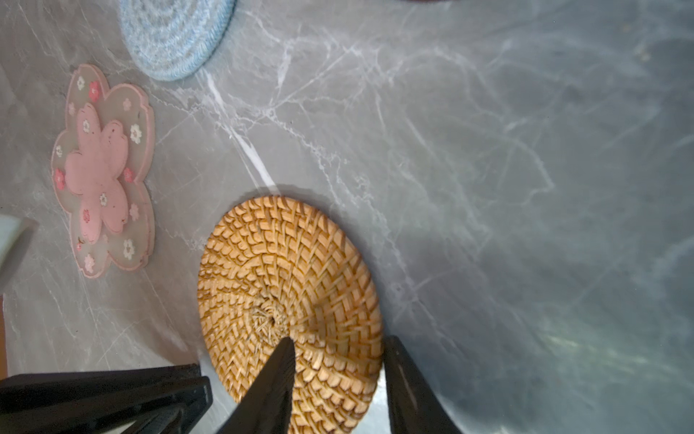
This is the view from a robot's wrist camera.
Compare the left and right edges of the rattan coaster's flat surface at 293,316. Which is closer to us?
right
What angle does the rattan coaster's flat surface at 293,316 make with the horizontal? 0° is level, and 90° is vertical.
1 degree
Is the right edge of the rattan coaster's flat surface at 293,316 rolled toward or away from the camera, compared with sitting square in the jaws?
toward
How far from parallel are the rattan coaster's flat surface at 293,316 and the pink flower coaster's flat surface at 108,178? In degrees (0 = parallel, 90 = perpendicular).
1 degree
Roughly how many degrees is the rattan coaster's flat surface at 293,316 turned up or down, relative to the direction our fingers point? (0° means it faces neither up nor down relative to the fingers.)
24 degrees up
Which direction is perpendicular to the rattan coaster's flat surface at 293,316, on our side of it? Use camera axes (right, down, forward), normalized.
[-0.39, 0.05, -0.92]
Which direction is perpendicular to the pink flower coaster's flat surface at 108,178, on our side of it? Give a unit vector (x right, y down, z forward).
[-0.39, 0.07, -0.92]
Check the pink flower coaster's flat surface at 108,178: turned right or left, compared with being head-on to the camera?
left
